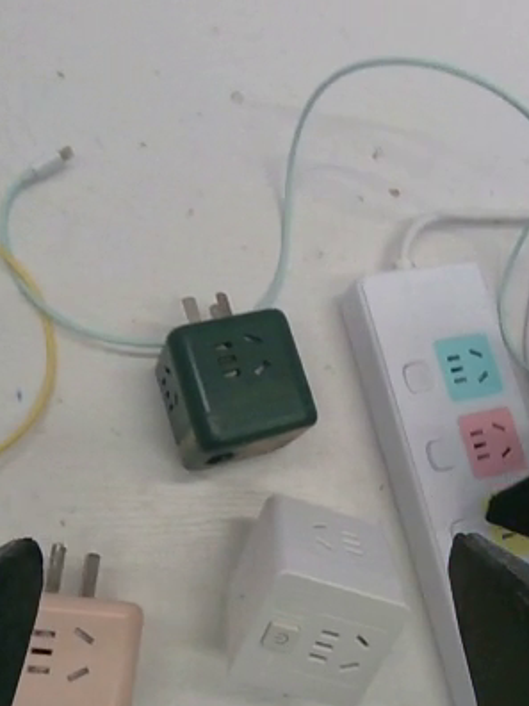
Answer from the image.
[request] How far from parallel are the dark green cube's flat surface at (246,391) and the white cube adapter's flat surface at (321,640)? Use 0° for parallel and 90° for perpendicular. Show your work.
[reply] Normal (right, down, forward): (0.29, -0.33, -0.90)
Other normal: (0.03, 0.30, -0.95)
Result: 40 deg
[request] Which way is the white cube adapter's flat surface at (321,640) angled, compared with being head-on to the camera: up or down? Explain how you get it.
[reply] Normal (right, down, forward): (0.03, 0.30, -0.95)
Result: down
